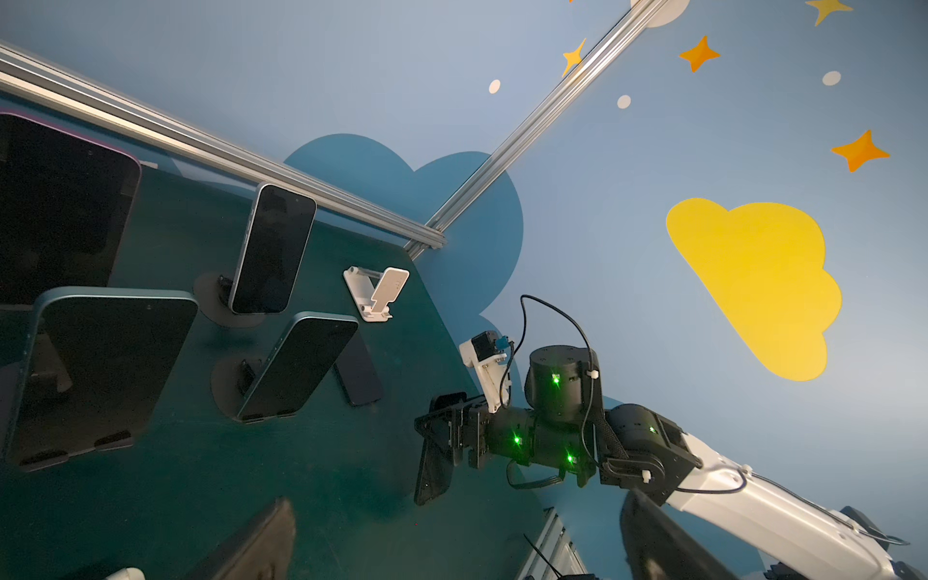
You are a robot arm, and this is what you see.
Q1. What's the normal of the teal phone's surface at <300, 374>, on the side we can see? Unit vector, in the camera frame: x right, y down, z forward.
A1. x=0.56, y=0.67, z=-0.48

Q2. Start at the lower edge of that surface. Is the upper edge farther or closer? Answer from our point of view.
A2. Closer.

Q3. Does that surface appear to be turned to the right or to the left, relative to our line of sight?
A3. Right.

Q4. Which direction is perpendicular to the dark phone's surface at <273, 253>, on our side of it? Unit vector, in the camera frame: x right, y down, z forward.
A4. x=0.77, y=0.45, z=-0.45

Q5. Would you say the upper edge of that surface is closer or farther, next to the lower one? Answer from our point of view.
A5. Closer.

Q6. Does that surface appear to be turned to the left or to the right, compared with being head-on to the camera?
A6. Right.

